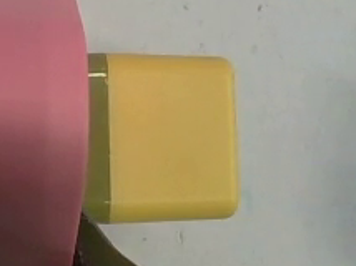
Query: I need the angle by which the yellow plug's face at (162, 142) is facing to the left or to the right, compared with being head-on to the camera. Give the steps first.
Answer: Normal (right, down, forward): [0.34, -0.08, -0.94]
Result: Right by 19 degrees.
